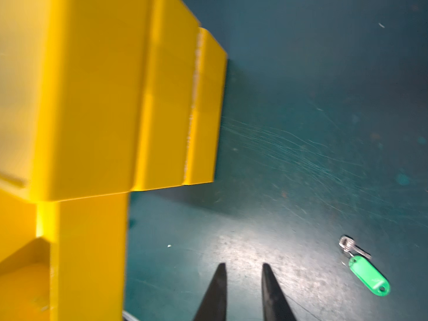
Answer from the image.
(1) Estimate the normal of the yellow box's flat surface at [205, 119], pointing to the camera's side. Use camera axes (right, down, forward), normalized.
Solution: [0.86, 0.12, -0.50]
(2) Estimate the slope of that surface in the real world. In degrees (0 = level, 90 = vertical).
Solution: 89°
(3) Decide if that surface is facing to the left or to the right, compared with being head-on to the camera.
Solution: Right
